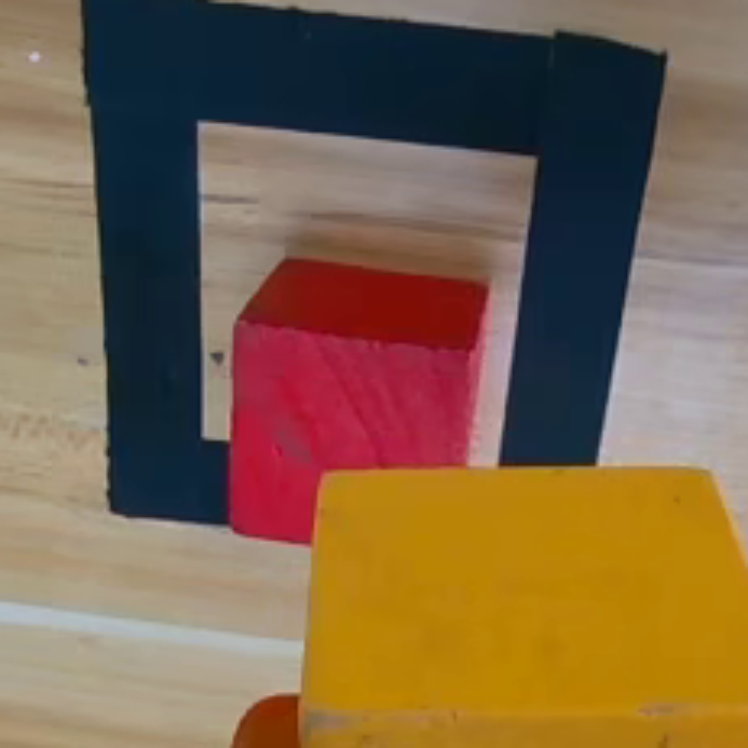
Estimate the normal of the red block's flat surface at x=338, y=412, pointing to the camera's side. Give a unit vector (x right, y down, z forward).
[-0.15, 0.31, -0.94]
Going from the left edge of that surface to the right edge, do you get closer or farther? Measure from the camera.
closer
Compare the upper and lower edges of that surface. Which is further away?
the lower edge
